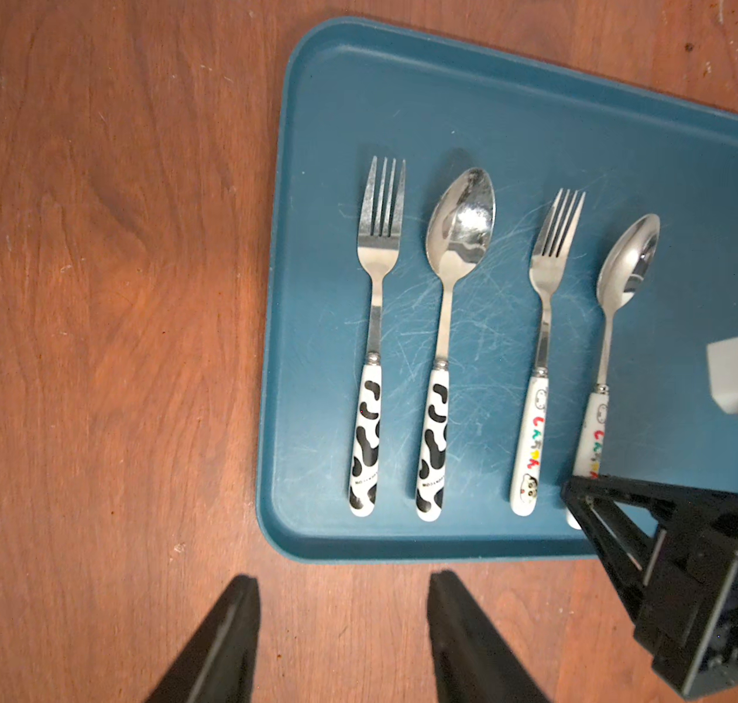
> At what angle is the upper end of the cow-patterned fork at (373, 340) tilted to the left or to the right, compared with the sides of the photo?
Right by 3°
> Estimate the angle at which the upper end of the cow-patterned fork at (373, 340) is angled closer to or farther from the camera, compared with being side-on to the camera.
Closer by 1°
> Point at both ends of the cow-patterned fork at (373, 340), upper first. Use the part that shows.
(384, 157) and (362, 516)
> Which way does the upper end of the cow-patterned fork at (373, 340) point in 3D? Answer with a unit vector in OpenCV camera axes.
(0.06, -1.00, -0.04)
